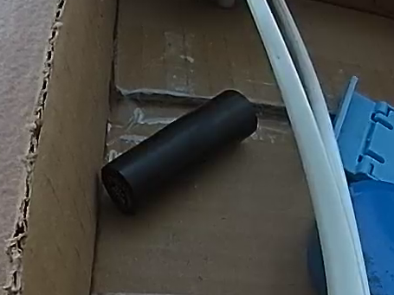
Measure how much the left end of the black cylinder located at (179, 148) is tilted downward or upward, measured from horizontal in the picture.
Down by 34 deg.
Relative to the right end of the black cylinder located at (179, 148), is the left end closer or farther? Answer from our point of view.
Closer.
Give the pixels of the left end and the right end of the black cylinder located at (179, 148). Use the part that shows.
(108, 196) and (250, 101)
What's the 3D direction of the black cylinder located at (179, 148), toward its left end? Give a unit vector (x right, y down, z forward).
(-0.70, 0.48, -0.54)
